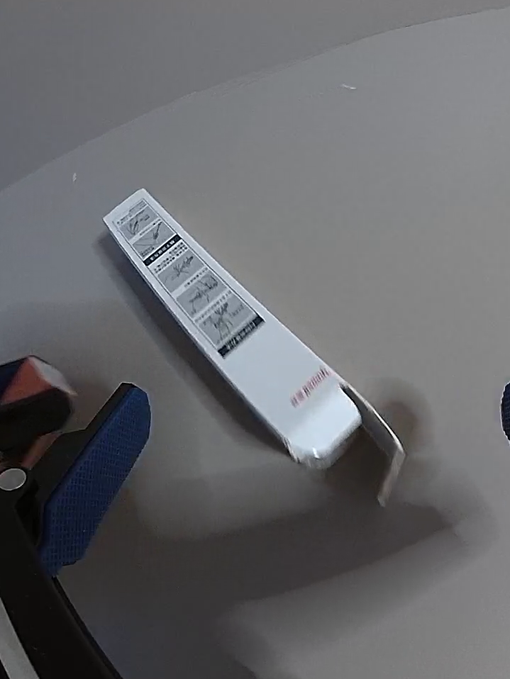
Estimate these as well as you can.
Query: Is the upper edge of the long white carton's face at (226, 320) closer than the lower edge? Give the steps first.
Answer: Normal (right, down, forward): [-0.31, -0.41, -0.86]
Result: No
